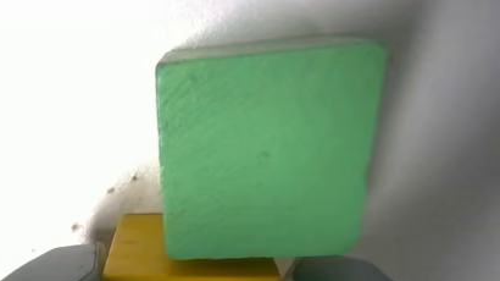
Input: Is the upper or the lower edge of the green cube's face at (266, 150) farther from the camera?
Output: lower
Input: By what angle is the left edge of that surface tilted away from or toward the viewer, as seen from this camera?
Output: 7 deg toward
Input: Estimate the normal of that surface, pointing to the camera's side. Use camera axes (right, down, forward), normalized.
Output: [0.09, 0.17, -0.98]
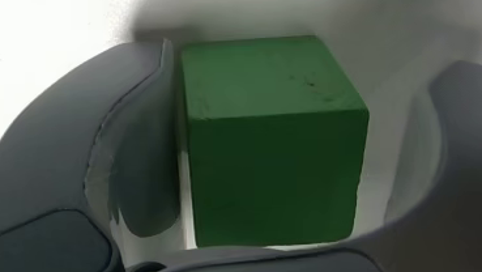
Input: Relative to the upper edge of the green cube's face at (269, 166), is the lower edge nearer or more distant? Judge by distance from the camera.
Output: more distant
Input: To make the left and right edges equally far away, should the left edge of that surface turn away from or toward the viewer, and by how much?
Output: turn it 9 deg away from the viewer
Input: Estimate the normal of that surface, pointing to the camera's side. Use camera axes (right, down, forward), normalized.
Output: [0.09, 0.46, -0.89]
